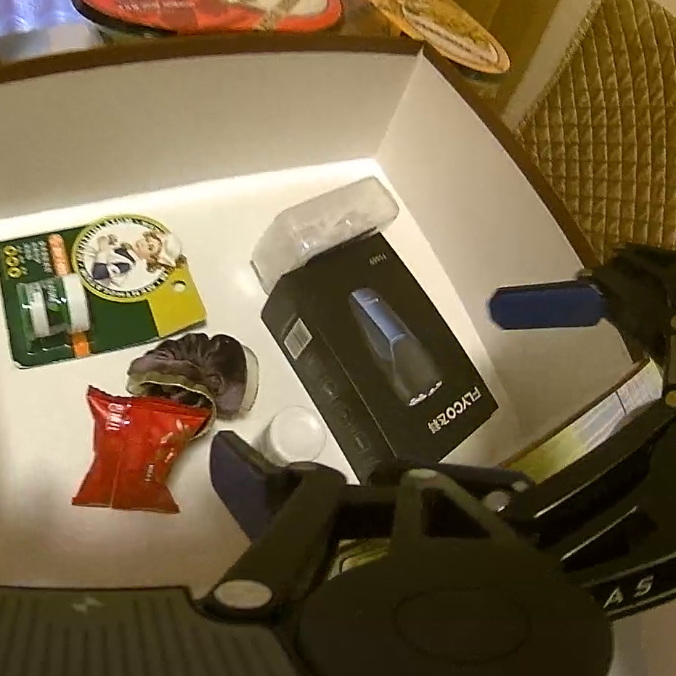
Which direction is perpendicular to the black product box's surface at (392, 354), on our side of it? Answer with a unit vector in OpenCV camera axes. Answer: x=0.36, y=-0.46, z=-0.82
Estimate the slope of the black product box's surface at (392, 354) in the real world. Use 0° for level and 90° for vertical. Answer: 2°
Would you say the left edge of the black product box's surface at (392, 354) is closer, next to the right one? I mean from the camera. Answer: Yep
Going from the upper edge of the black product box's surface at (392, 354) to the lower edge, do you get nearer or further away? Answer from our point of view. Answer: Nearer
